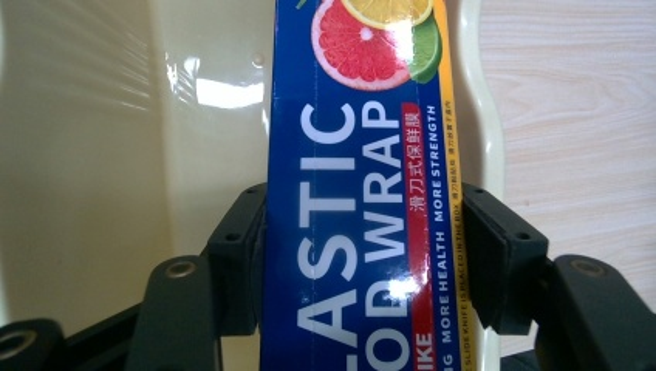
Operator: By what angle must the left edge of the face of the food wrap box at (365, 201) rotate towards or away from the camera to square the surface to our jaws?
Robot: turn it away from the camera by 2°
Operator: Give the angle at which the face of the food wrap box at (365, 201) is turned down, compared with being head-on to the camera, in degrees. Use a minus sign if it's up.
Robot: -9
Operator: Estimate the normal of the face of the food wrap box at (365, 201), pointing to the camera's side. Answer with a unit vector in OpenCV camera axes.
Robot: (0.03, -0.20, -0.98)
